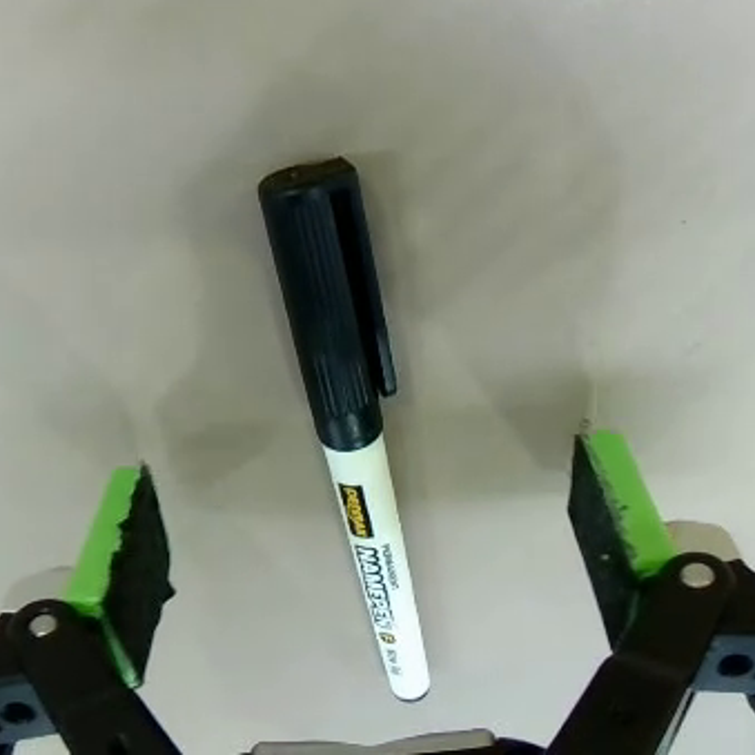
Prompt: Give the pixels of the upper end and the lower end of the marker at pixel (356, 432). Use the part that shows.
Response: (304, 164) and (407, 701)

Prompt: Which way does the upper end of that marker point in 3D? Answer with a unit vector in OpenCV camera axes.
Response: x=-0.14, y=-0.81, z=-0.57

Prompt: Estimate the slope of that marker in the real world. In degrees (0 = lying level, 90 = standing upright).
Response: 1 degree.

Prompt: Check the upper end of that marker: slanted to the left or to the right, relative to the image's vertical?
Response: Left.

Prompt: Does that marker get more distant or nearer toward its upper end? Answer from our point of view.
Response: Nearer.

